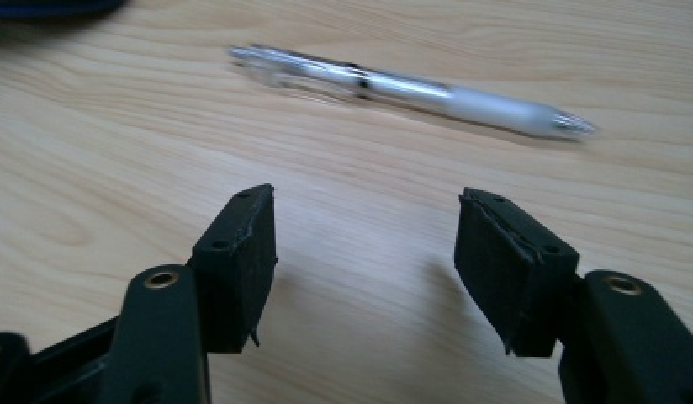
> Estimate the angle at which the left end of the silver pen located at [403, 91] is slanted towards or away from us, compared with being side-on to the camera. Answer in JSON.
{"direction": "away", "degrees": 5}
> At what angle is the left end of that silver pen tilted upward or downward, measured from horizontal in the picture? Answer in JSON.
{"direction": "up", "degrees": 11}
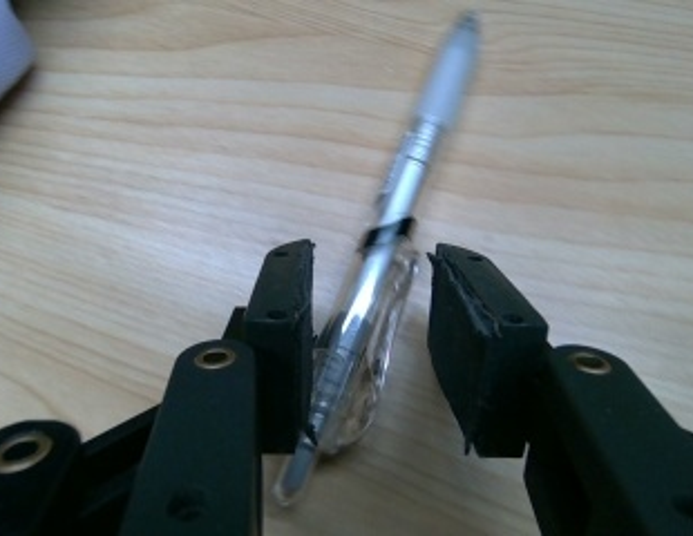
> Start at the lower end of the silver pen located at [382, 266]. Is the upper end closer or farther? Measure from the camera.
Farther
